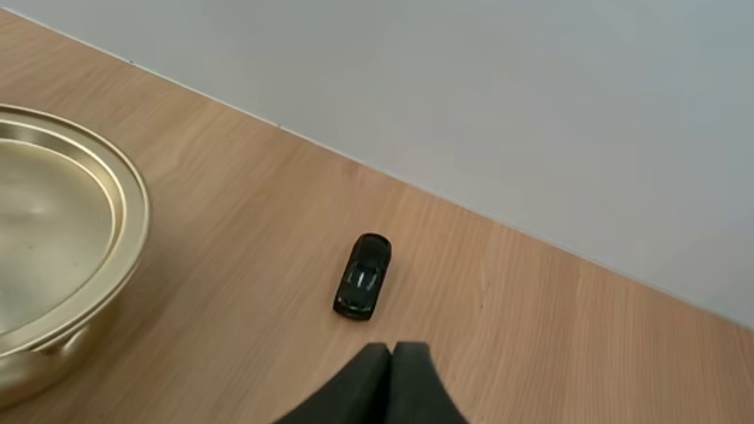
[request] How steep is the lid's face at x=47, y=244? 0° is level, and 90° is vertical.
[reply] 4°
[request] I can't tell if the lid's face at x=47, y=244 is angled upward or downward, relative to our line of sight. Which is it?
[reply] upward
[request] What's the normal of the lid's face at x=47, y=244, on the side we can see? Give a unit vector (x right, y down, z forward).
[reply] [0.28, -0.67, -0.69]
